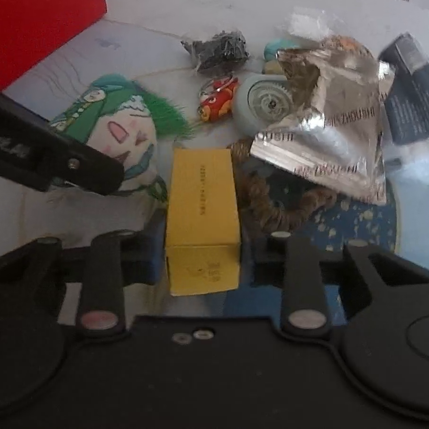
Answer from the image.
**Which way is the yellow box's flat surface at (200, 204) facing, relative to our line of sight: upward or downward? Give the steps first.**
Normal (right, down, forward): (-0.01, -0.72, -0.70)
Result: up

